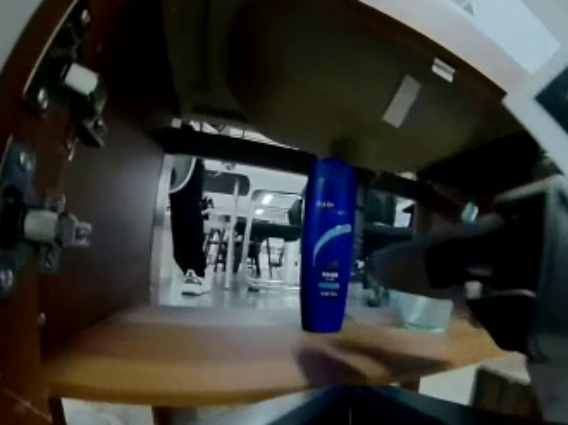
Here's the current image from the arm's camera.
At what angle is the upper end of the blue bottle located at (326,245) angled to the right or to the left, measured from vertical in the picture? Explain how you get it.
Ends: upper (333,159); lower (320,331)
Result: 4 degrees right
